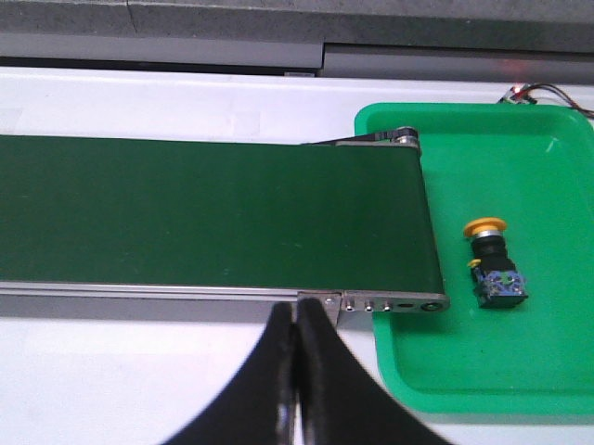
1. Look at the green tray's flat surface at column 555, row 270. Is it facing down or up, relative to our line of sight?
up
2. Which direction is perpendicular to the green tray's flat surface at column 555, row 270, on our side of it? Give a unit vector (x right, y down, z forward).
(0.03, -0.56, -0.83)
